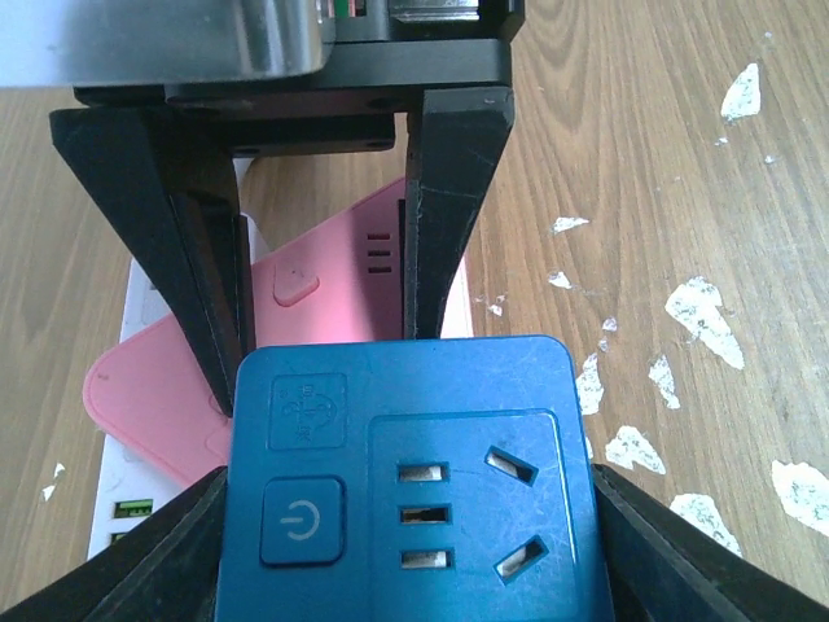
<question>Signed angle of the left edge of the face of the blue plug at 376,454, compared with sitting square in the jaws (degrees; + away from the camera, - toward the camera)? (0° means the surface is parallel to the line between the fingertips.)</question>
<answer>0</answer>
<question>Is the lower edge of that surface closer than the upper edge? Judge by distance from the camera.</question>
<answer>Yes</answer>
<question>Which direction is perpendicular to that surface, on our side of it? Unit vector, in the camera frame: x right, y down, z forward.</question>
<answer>[-0.01, -0.40, -0.91]</answer>
